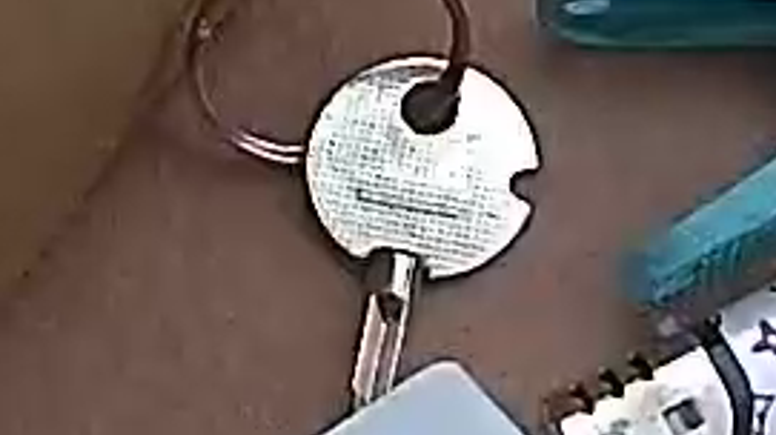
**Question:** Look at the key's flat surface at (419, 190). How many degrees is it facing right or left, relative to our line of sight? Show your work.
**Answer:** Normal (right, down, forward): (0.01, -0.27, -0.96)
Result: Right by 2°.

